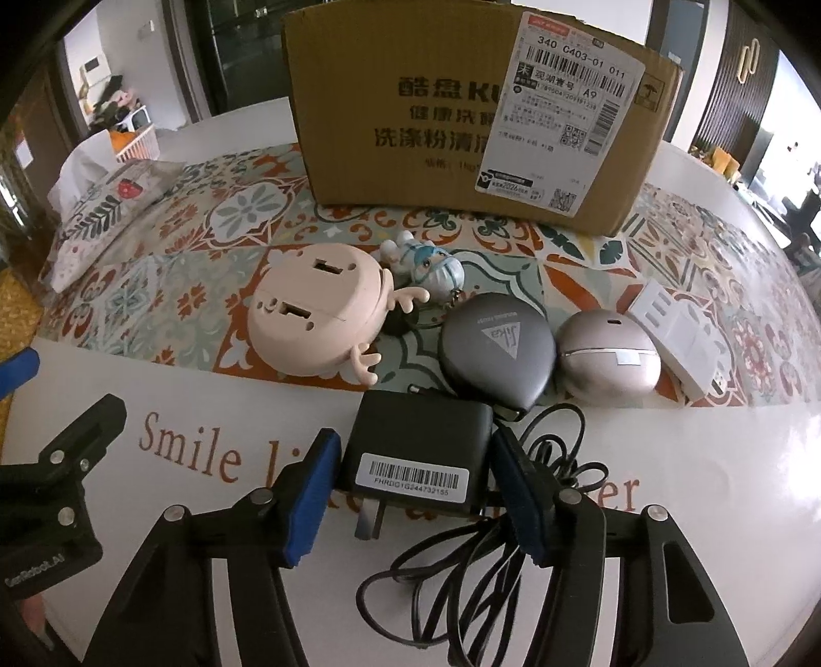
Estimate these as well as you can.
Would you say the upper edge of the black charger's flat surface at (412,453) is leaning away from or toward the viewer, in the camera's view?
away
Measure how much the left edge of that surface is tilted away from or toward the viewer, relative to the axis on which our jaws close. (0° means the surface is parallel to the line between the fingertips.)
3 deg away
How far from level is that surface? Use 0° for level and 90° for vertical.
3 deg
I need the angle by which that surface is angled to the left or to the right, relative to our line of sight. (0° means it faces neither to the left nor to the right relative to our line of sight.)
3 deg left
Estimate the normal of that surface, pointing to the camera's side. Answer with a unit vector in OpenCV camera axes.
x=-0.05, y=-0.56, z=-0.83
